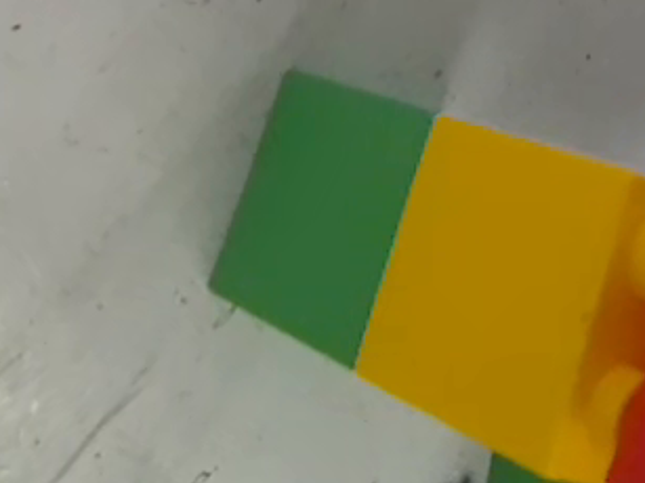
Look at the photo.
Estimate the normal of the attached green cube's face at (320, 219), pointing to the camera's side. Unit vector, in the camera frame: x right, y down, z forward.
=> x=-0.80, y=-0.21, z=-0.56
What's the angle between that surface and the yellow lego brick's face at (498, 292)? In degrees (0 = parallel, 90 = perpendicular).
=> 2 degrees
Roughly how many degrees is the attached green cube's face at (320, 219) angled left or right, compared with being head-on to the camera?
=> Left by 55 degrees
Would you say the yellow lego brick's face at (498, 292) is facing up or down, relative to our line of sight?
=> Up
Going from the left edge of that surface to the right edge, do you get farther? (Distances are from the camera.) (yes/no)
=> No
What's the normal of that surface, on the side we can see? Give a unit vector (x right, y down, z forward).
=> x=-0.78, y=-0.20, z=-0.59
